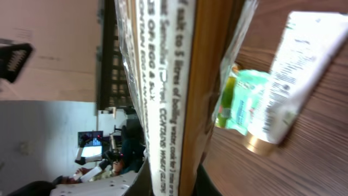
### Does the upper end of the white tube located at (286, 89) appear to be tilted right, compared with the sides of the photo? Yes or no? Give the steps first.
Ends: upper (326, 12); lower (255, 152)
Result: yes

